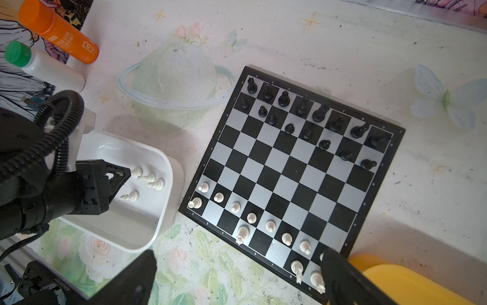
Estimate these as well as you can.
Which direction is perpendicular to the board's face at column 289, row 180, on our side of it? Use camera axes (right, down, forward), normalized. x=-0.15, y=-0.14, z=-0.98
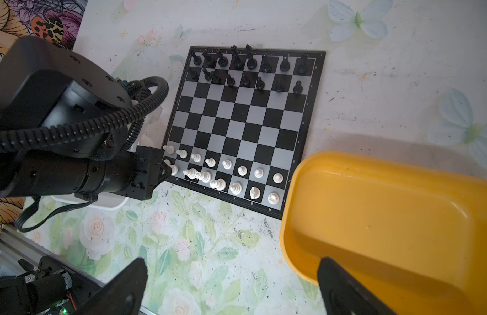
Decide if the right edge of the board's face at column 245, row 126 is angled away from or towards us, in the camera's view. towards us
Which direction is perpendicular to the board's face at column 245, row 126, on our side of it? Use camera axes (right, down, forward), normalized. x=-0.23, y=-0.20, z=-0.95
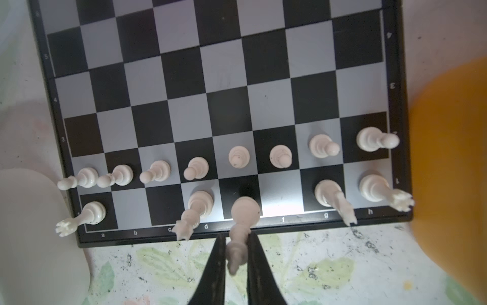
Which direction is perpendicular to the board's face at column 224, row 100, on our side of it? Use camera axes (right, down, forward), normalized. x=-0.07, y=0.12, z=-0.99
